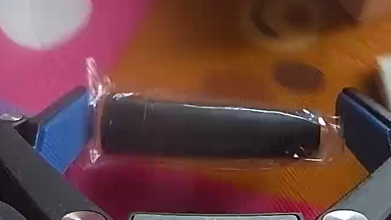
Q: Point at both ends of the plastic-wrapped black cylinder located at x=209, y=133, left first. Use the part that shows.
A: x=98, y=126 and x=321, y=134
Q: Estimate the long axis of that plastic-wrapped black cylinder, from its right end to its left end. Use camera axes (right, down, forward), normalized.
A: x=-1.00, y=-0.04, z=-0.02
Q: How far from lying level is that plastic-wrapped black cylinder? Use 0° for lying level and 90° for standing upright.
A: 1 deg.
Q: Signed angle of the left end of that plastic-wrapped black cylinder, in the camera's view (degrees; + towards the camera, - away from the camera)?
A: 3
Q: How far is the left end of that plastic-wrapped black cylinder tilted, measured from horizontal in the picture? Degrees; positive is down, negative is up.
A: -2
